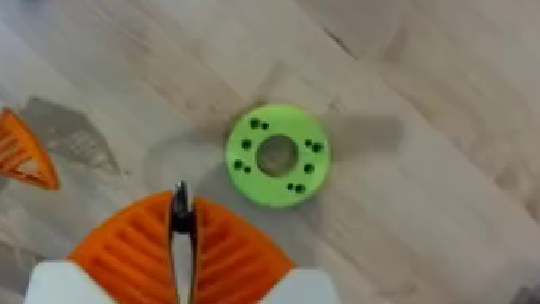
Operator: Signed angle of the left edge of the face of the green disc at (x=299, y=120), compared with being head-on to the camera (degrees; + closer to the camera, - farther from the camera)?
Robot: 8
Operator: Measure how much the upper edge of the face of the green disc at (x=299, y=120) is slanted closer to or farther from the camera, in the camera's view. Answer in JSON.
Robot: {"direction": "closer", "degrees": 1}
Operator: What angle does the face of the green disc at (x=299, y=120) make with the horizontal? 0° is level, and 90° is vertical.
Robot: 0°.
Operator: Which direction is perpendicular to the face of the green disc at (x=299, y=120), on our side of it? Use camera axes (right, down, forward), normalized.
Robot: x=0.09, y=0.07, z=-0.99
